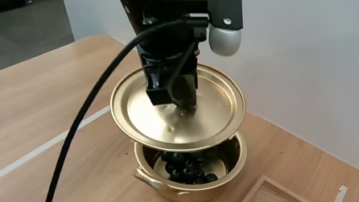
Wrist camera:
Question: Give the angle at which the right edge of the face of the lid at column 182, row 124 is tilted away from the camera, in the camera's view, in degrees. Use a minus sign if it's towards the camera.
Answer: 4

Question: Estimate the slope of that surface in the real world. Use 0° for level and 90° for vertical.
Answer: 5 degrees

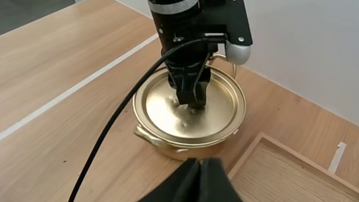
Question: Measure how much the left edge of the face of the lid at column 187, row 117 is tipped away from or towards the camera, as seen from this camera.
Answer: towards by 4 degrees

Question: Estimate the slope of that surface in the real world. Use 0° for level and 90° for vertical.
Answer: 2 degrees

